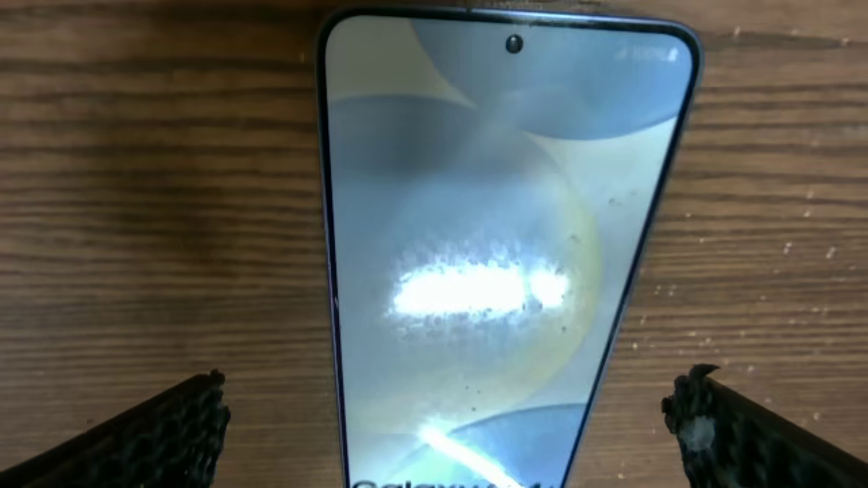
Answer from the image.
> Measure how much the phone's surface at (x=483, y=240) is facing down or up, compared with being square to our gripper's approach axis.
3 degrees down
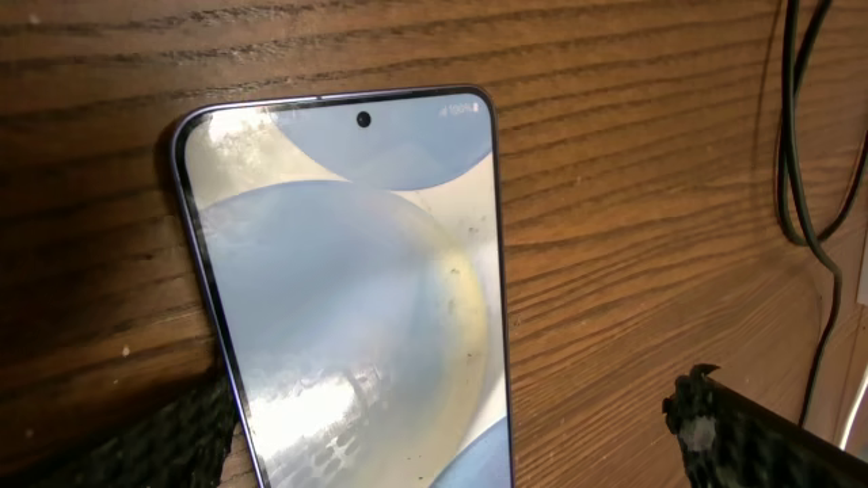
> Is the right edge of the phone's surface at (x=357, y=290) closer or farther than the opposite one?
farther
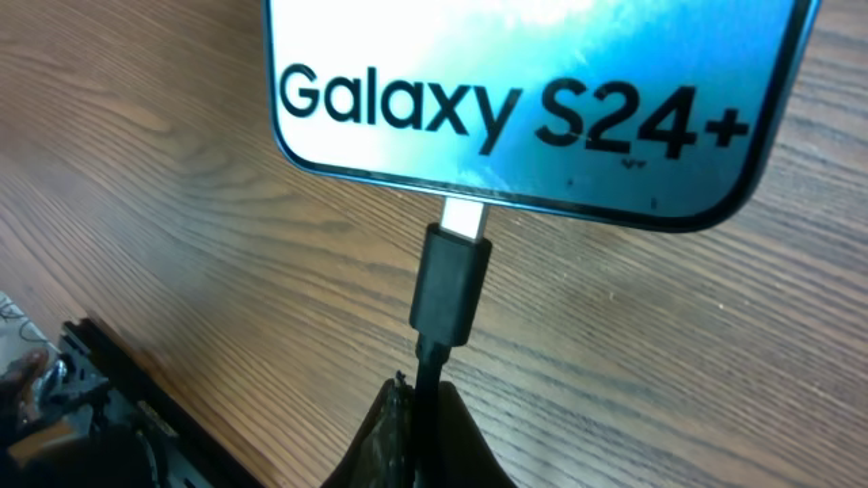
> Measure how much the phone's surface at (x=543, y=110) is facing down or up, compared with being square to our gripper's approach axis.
6 degrees up
